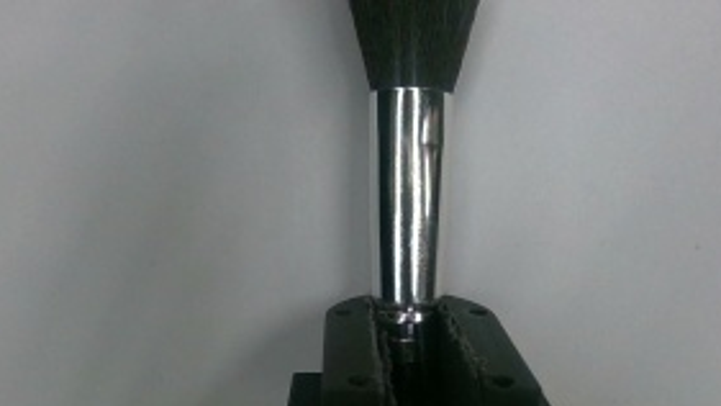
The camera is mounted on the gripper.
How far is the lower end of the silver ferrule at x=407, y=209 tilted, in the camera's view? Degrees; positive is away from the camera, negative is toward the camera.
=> 4
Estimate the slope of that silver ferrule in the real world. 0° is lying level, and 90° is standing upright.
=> 4 deg
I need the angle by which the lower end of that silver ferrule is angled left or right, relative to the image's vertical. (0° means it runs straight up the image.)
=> left by 2 deg
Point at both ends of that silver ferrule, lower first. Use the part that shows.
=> x=404, y=322 and x=411, y=88
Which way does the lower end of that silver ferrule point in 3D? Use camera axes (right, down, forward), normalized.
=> (-0.01, 1.00, 0.05)
